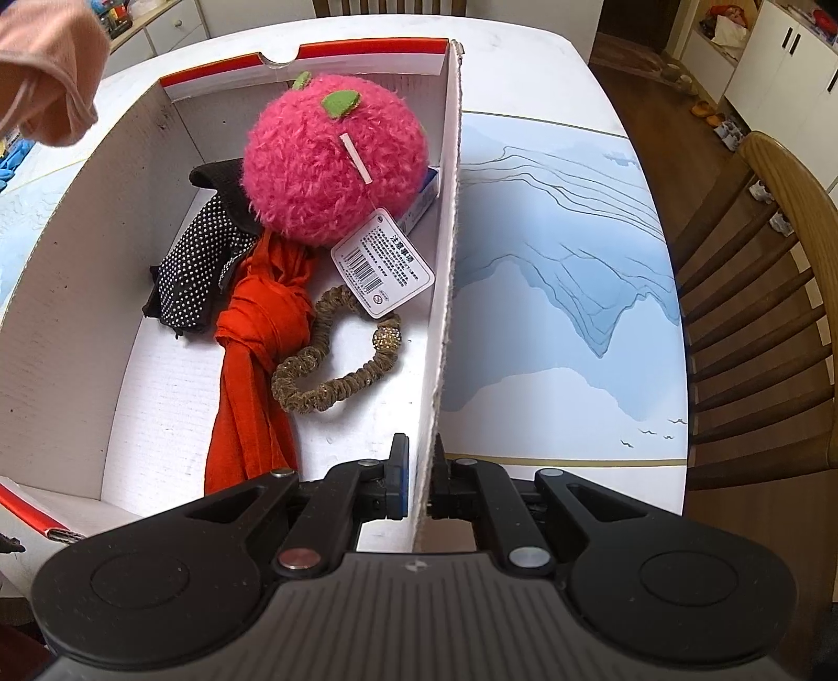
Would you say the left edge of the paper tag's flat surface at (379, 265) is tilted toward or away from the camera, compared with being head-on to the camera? away
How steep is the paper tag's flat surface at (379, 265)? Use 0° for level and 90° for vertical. 37°
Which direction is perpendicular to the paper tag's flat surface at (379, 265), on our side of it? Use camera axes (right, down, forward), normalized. [-0.36, 0.14, -0.92]
